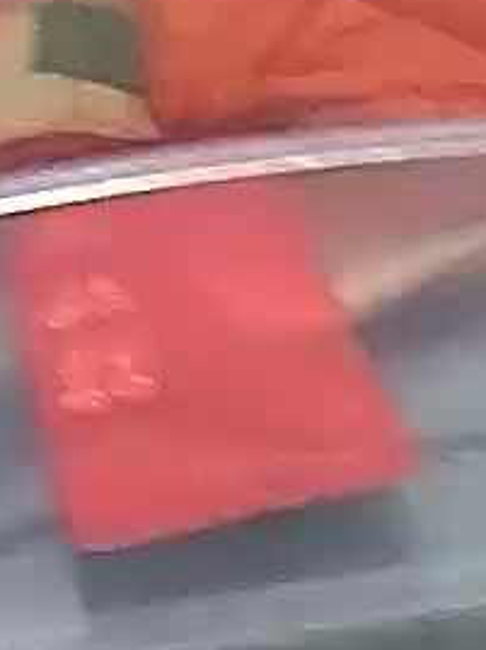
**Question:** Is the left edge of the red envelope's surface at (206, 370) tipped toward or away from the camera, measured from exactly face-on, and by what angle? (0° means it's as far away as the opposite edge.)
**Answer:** Toward the camera by 7 deg.

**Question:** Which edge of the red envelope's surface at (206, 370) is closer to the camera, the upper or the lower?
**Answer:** The upper edge.

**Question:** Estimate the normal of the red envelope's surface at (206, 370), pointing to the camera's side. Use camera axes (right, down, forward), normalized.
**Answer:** (0.13, 0.45, -0.88)

